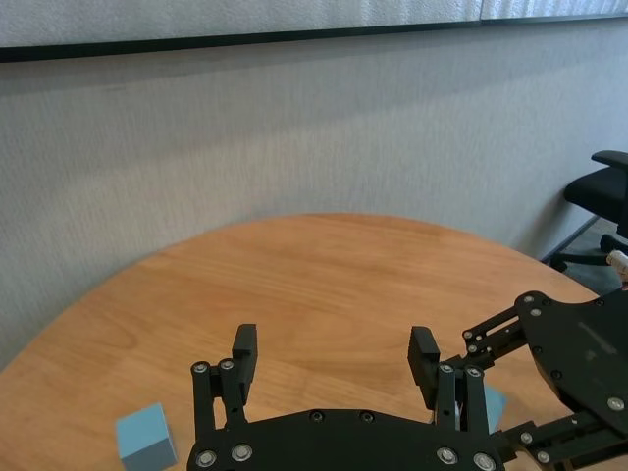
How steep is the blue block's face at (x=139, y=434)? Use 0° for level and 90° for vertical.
0°
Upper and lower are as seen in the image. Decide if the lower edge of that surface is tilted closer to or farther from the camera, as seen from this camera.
closer
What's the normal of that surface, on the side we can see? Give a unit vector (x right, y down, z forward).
[-0.02, -0.86, -0.51]
